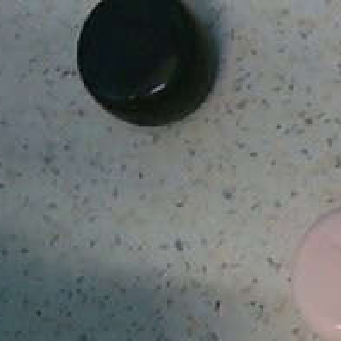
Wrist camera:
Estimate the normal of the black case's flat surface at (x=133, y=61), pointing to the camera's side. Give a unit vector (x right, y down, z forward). x=-0.59, y=-0.31, z=-0.74
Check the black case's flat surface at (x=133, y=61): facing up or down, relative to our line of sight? Up
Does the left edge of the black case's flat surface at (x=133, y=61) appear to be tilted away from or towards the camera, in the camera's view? Away
